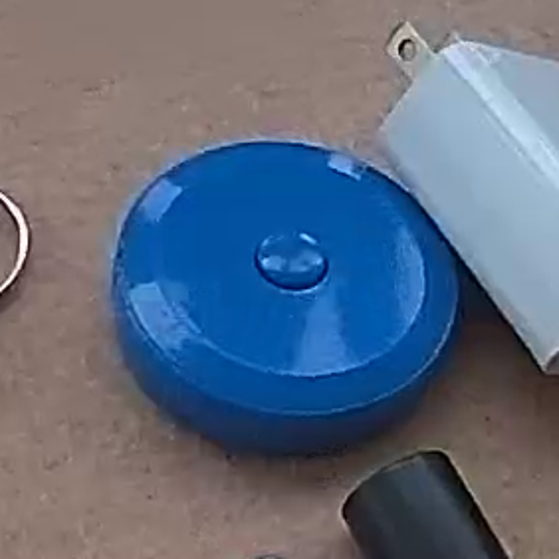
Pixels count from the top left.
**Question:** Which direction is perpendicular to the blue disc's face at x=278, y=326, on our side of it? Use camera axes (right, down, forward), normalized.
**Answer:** [0.10, -0.57, -0.82]

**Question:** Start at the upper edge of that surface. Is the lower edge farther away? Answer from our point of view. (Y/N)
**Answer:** N

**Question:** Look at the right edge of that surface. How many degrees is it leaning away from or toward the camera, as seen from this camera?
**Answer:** Away by 7°

